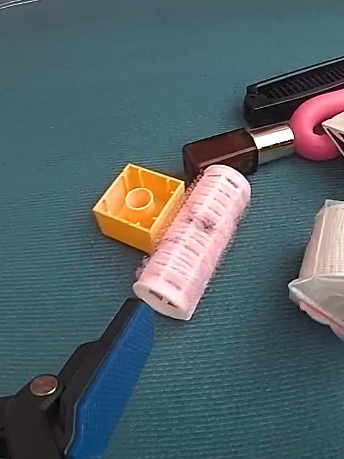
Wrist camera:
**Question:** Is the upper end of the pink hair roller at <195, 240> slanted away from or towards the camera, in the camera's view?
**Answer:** Away

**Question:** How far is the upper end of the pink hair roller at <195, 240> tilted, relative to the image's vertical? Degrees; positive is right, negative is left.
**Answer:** 27

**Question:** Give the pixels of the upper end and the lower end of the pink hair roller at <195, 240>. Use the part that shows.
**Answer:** <233, 168> and <159, 313>

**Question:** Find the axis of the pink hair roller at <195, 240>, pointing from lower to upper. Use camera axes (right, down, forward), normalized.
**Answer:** x=0.44, y=-0.76, z=0.48

